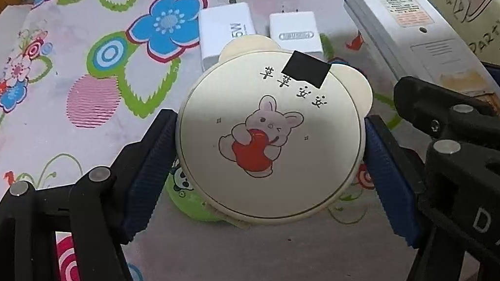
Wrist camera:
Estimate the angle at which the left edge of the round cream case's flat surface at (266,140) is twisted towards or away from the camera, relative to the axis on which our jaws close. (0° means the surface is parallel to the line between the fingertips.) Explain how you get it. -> Normal (right, down, forward): x=-0.05, y=-0.30, z=-0.95
Line between the fingertips: x=1.00, y=0.01, z=-0.05
Result: 0 degrees
